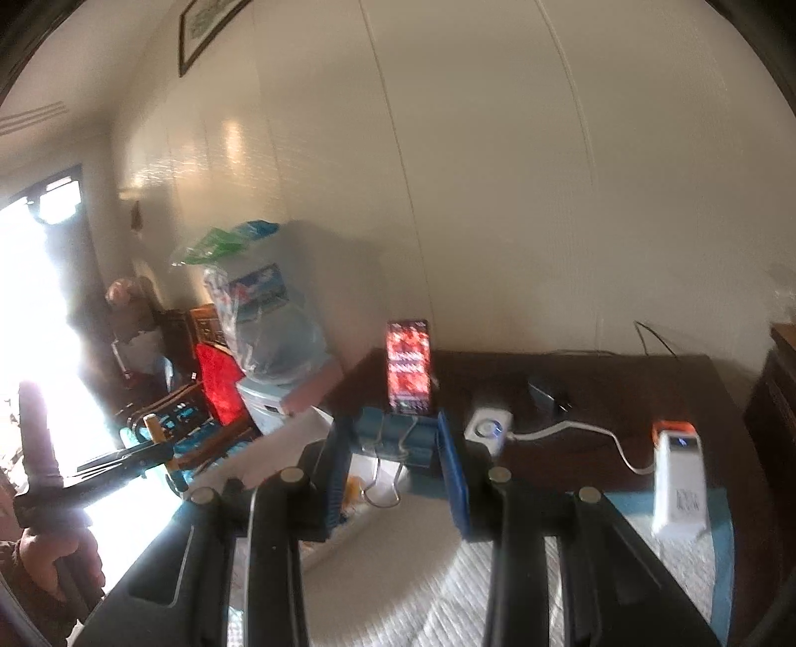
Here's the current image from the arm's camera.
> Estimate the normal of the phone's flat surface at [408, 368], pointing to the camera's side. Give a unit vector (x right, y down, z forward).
x=-0.39, y=-0.06, z=-0.92
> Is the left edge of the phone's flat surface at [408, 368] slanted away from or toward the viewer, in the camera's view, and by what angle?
21 degrees away
